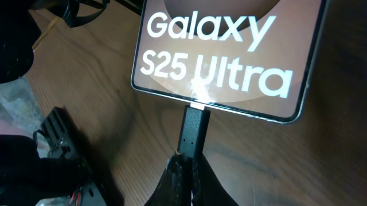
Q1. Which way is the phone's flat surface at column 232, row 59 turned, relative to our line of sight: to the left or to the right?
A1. Left

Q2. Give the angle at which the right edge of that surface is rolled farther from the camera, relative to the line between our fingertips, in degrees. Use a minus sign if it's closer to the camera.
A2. -24

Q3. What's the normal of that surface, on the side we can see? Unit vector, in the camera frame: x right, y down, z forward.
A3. x=-0.40, y=0.00, z=-0.92

